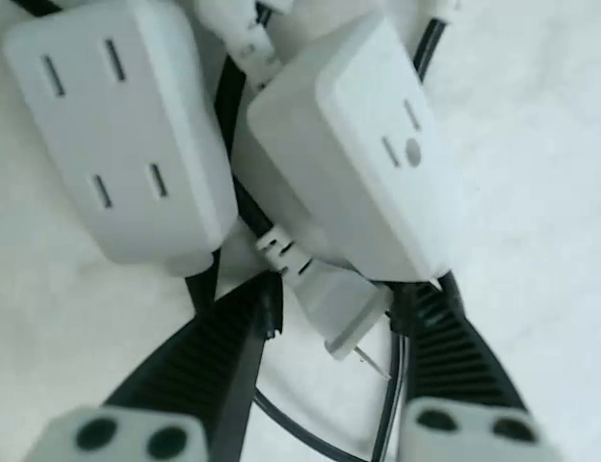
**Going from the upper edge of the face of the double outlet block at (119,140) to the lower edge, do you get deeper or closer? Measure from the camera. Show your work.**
Normal (right, down, forward): [0.04, 0.39, -0.92]
Result: deeper

